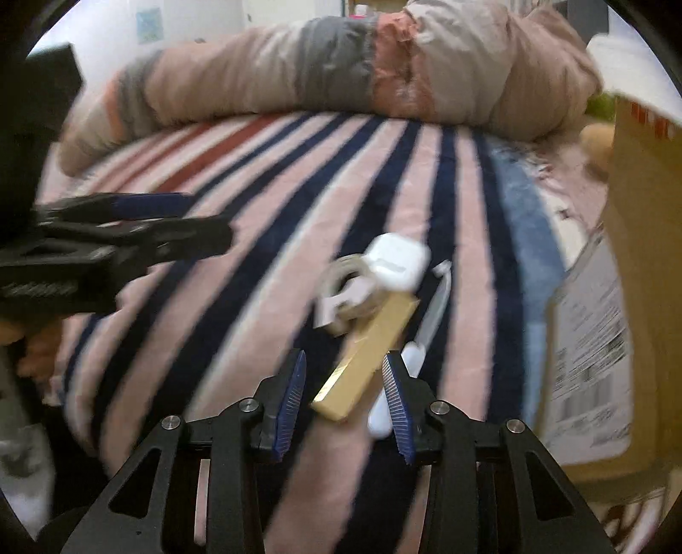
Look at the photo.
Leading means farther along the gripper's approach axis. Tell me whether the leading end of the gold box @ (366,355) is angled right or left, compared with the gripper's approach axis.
Right
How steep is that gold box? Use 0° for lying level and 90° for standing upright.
1 deg
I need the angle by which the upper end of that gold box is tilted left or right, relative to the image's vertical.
35 deg right
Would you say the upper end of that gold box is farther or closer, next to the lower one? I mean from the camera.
Farther
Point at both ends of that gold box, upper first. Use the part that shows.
(407,292) and (322,415)
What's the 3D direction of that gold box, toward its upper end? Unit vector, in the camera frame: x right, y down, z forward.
[0.57, -0.65, 0.50]
